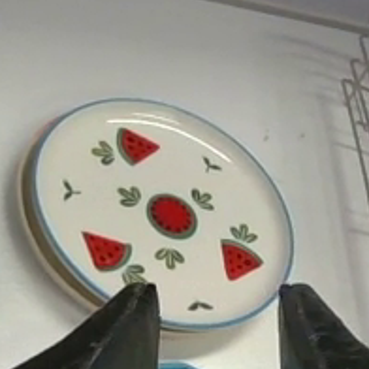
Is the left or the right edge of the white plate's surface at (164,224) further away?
right

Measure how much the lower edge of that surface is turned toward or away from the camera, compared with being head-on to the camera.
toward by 37 deg

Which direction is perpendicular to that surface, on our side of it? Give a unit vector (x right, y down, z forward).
[0.40, -0.60, -0.69]

